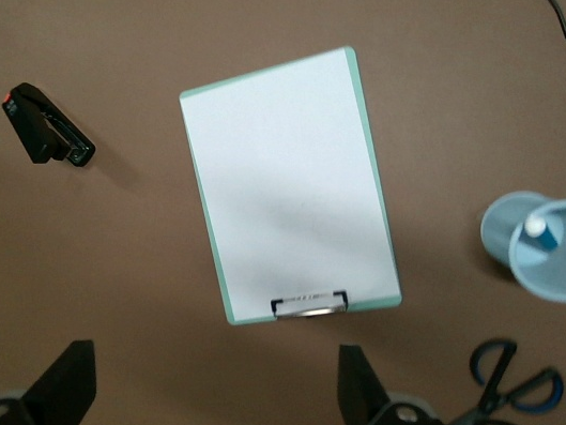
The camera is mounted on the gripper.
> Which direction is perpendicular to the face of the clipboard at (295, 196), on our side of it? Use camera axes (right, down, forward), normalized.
[-0.16, 0.12, -0.98]
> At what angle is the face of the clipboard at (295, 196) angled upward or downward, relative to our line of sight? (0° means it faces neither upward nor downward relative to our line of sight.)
down by 5 deg
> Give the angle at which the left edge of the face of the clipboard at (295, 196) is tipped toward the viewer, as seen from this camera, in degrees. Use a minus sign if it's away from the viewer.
-8
